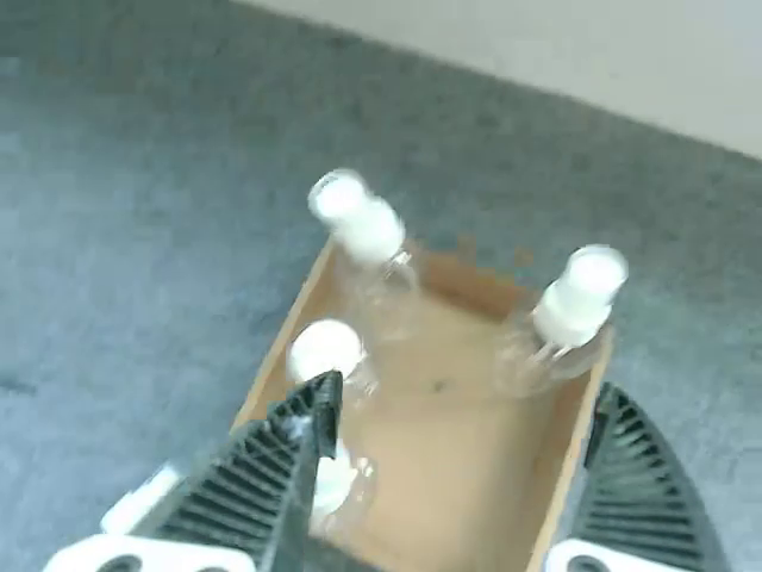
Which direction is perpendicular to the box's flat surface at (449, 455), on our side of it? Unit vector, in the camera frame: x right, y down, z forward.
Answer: (-0.05, -0.34, -0.94)
